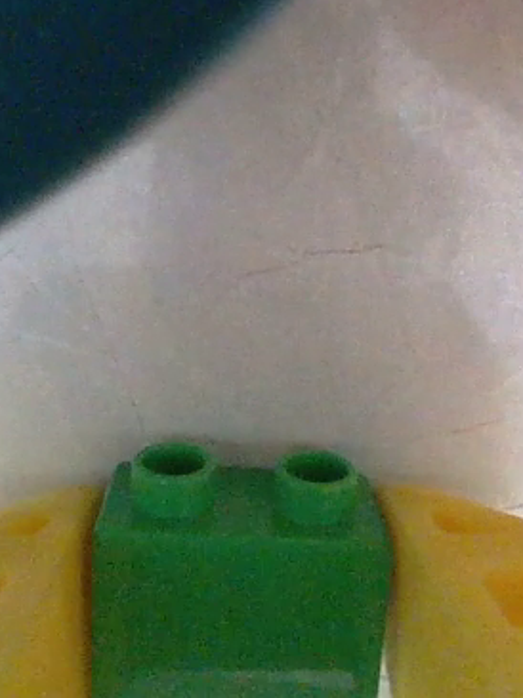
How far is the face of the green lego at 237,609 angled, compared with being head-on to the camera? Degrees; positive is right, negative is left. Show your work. Normal (right, down, forward): (0.09, 0.30, -0.95)
Result: 4
